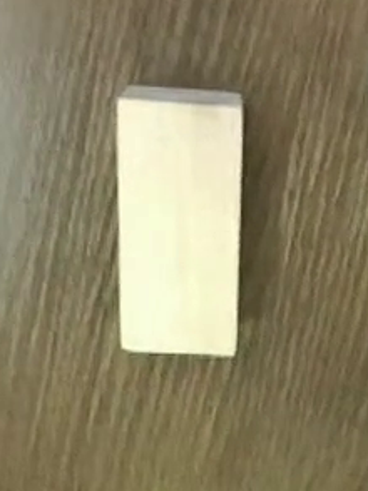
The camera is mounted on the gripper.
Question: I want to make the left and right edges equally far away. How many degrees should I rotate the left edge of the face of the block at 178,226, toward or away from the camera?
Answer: Turn it toward the camera by 5°

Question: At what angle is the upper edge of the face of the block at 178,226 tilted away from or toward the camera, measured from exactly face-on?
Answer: Toward by 12°

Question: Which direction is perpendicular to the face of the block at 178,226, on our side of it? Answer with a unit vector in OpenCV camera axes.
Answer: (-0.07, 0.22, -0.97)

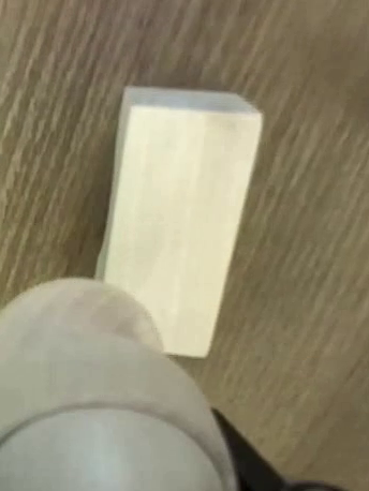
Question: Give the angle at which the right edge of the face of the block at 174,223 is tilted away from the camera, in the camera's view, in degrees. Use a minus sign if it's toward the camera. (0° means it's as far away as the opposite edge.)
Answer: 6

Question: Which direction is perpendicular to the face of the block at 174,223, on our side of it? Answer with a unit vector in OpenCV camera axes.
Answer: (0.12, 0.32, -0.94)

